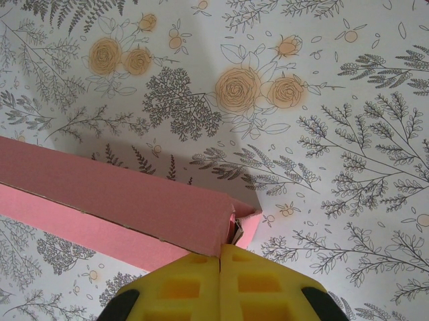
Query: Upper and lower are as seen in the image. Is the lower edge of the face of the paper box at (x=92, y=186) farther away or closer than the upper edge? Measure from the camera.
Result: Closer.
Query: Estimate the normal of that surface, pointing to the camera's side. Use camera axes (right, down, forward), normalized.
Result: (-0.07, -0.81, -0.58)
